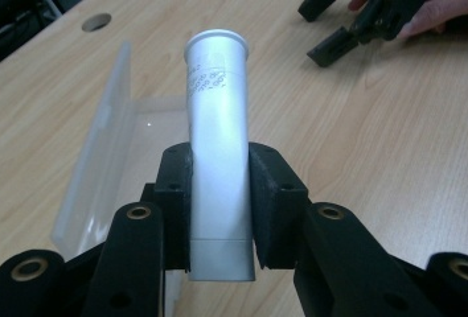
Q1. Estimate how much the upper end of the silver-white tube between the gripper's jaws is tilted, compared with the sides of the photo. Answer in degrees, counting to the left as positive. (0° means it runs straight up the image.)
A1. 2

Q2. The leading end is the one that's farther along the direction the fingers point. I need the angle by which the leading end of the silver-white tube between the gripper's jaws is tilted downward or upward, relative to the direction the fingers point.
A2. 54 degrees up

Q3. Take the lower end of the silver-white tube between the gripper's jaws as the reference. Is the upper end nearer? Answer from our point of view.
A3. no

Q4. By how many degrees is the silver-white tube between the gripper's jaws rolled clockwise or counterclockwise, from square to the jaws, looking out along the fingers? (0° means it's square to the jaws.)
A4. 1 degree CCW

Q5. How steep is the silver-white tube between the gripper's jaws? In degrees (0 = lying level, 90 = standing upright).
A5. 16 degrees

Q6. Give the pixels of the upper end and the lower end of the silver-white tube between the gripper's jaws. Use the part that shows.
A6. <213, 29> and <223, 281>

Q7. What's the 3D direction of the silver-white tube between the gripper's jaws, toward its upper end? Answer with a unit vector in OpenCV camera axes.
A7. x=-0.05, y=-0.95, z=0.31

